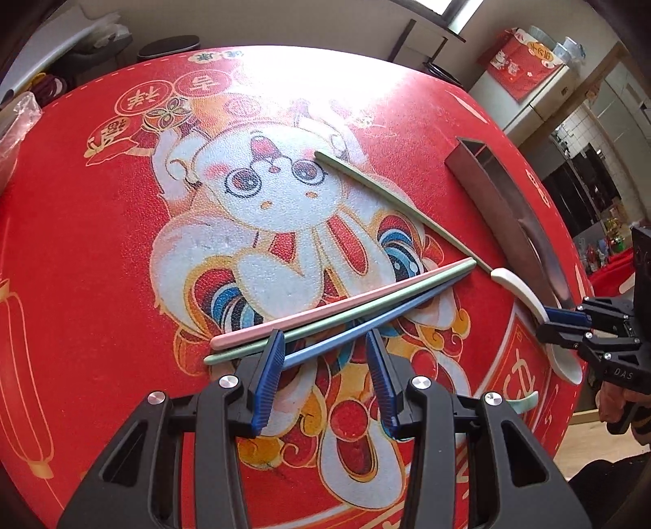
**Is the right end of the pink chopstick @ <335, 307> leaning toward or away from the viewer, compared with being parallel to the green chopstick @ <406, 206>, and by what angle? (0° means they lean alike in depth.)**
14° away.

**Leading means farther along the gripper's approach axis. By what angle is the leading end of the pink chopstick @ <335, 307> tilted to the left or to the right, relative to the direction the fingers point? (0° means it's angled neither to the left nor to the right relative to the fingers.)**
64° right.

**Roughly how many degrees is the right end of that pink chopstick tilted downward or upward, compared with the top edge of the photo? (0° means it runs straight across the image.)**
18° up.

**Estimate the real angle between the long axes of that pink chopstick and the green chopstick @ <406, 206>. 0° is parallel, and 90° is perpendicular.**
46°.

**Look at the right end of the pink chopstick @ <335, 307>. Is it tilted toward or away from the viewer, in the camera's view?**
Away.

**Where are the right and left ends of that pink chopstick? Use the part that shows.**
<458, 263> and <210, 345>

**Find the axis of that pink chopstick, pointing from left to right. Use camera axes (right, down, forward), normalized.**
[0.88, -0.22, 0.41]

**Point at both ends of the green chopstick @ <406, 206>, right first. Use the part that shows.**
<490, 272> and <315, 151>

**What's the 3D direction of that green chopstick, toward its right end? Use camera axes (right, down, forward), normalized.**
[0.86, 0.50, 0.10]

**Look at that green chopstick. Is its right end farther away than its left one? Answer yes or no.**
Yes.

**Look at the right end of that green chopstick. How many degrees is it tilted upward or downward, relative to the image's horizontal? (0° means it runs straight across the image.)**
34° down.

